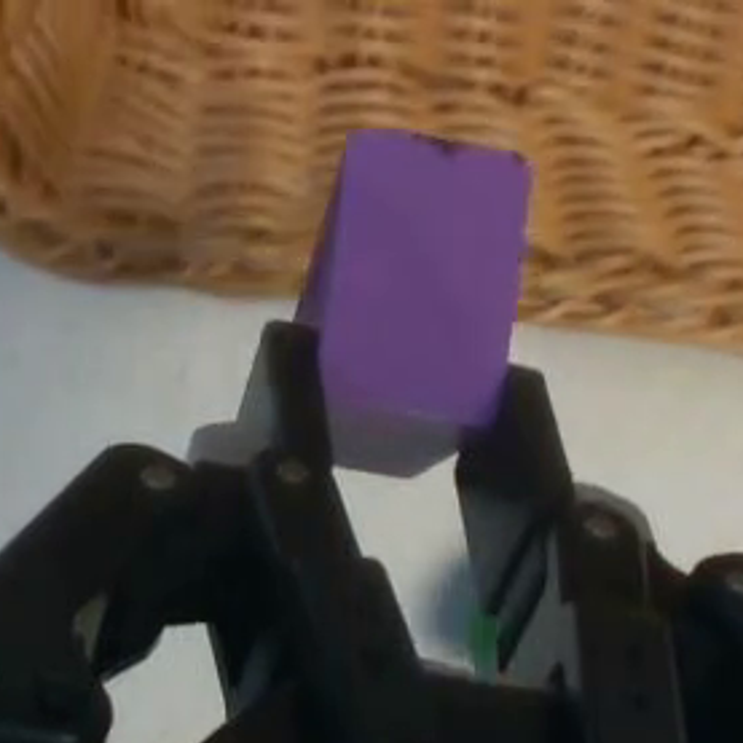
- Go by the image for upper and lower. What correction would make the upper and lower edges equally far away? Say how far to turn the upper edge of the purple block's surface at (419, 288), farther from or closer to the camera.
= Turn it closer to the camera by 25°.
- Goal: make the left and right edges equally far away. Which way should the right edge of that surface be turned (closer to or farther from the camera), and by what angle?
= Turn it closer to the camera by 17°.
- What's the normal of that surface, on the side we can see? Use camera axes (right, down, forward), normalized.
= x=0.24, y=-0.37, z=-0.90
